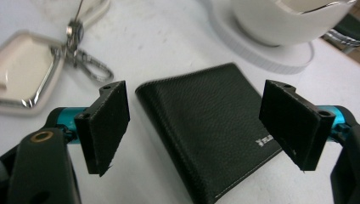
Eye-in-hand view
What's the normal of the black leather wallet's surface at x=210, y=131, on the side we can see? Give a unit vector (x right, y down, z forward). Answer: x=0.28, y=-0.55, z=-0.79
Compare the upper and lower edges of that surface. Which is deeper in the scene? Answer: upper
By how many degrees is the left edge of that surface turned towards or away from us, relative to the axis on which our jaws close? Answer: 16 deg towards
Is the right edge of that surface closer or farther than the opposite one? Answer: farther
